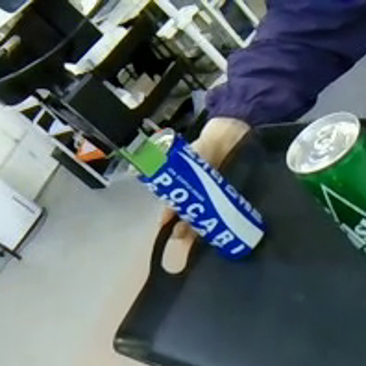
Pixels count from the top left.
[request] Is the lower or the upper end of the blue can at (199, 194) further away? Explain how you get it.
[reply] Ends: upper (145, 140); lower (252, 248)
Axis, lower to upper (right, down, forward): x=-0.58, y=-0.60, z=-0.55
Result: Lower
